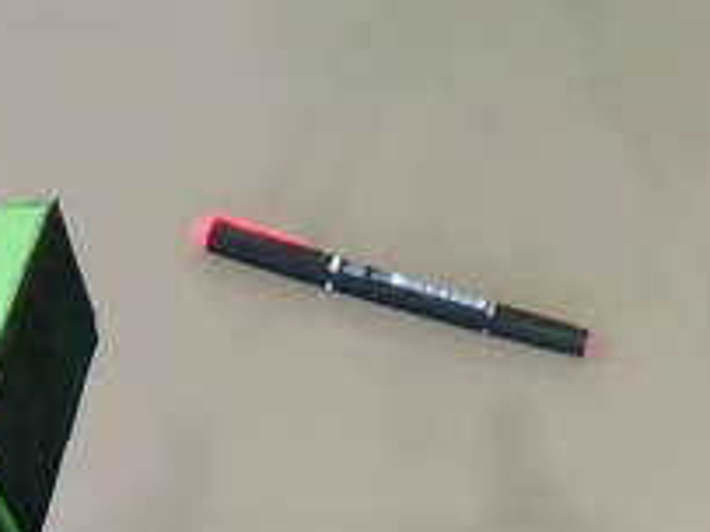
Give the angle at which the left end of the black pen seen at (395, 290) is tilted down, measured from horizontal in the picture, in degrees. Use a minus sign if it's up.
-17
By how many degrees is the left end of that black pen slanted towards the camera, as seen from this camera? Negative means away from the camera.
-6
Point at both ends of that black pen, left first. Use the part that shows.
(196, 226) and (597, 347)
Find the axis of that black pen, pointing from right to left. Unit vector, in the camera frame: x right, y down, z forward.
x=-0.95, y=-0.30, z=0.13
